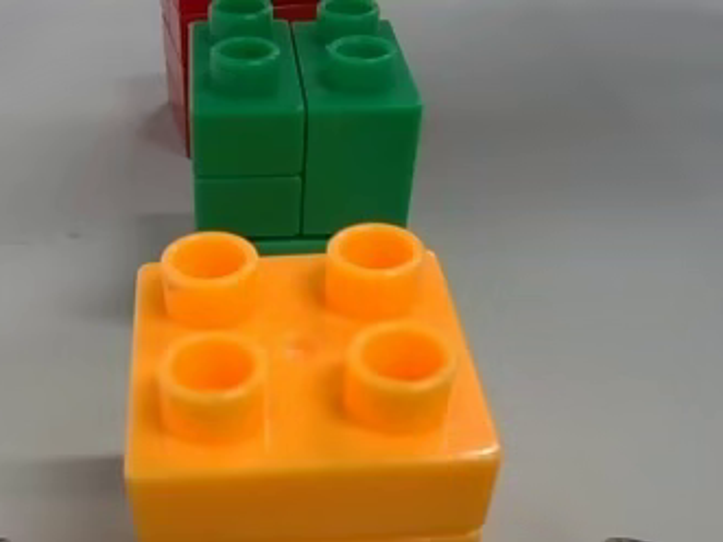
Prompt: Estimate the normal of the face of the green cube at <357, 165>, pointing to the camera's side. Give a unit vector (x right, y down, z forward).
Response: [0.13, 0.56, -0.82]

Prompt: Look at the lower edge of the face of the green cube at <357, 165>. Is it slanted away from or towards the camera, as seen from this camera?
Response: away

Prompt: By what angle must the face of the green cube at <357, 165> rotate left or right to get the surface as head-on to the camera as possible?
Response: turn it 8° left

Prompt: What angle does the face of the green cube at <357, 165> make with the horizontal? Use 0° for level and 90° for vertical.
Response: 90°

